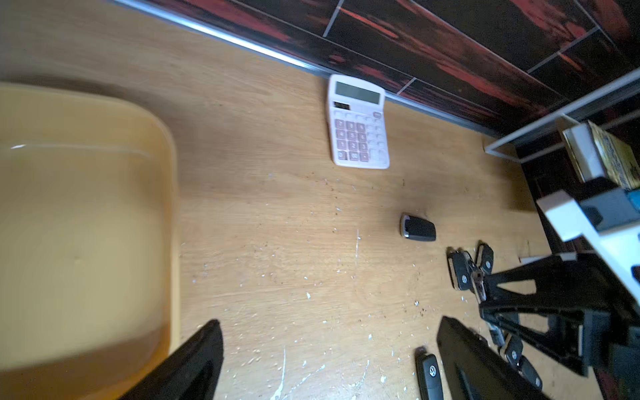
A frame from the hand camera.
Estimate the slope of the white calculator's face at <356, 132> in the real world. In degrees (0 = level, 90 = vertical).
7°
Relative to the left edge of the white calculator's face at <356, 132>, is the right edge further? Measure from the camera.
yes
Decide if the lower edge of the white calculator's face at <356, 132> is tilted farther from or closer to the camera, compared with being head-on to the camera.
closer
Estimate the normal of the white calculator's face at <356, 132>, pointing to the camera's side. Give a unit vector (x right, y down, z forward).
(0.43, -0.19, -0.88)
